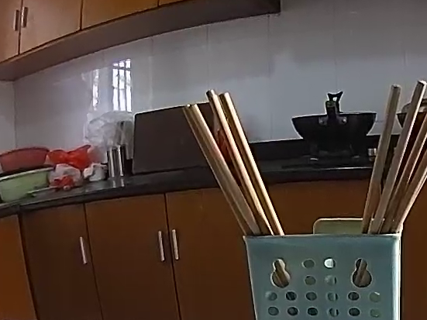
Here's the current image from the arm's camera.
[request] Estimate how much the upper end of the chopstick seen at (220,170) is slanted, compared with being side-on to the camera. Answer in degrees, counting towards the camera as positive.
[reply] 22
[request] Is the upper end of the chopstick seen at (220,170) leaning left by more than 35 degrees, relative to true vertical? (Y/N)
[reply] N
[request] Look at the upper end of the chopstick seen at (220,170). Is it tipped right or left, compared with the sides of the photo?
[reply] left
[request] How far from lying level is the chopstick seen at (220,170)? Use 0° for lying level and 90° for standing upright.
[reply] 60 degrees
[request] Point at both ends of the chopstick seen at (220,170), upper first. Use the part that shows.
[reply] (188,103) and (255,236)
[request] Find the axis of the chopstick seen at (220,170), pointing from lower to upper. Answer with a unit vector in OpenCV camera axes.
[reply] (-0.43, -0.83, -0.34)
